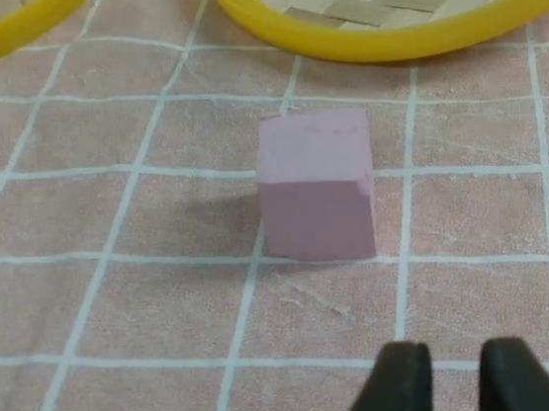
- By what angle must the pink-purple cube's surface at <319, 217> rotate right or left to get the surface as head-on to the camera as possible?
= Turn it right by 7°.
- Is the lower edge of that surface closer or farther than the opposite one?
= Farther.
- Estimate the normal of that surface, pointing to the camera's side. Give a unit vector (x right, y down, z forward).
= [-0.12, 0.70, -0.70]
